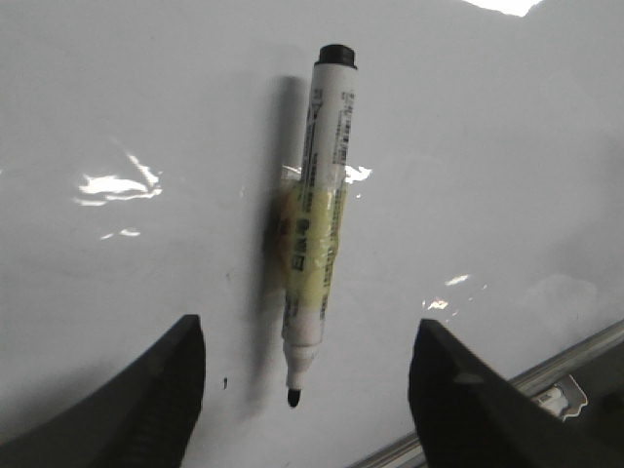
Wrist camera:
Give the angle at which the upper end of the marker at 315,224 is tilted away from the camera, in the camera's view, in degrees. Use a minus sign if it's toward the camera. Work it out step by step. Ends: upper 337,44; lower 292,407
Axis, lower to upper (right, down, forward): [0.12, -0.99, -0.12]
Result: -7
